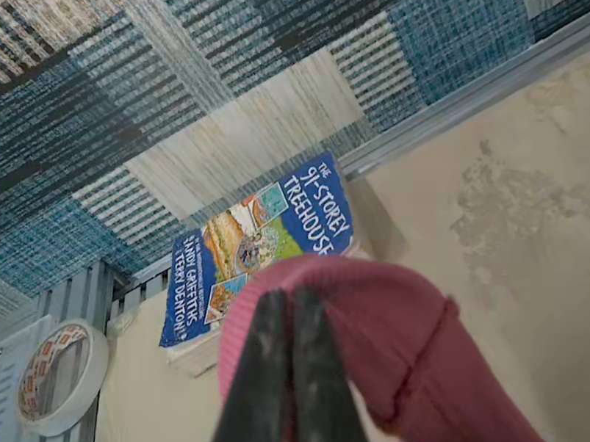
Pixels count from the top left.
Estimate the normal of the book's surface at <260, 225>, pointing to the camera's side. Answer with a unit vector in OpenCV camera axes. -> x=-0.46, y=-0.58, z=-0.67
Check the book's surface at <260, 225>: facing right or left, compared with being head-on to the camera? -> Left
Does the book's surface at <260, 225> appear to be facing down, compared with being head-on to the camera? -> No
